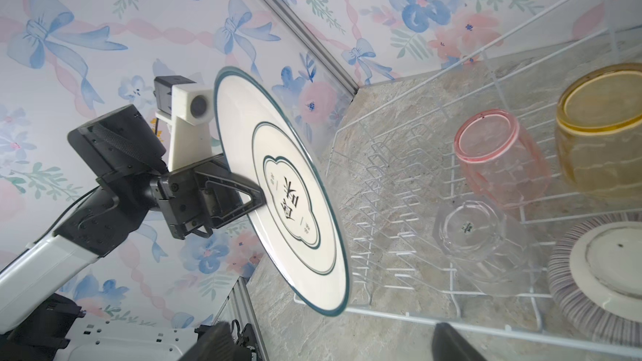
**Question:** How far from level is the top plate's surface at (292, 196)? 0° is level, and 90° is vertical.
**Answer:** 50°.

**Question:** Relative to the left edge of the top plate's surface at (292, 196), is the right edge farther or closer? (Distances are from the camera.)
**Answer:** Closer.

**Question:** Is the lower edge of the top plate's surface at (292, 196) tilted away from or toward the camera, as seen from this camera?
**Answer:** Away.

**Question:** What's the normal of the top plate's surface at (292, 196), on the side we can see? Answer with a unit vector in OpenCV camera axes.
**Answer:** [-0.78, 0.35, -0.51]

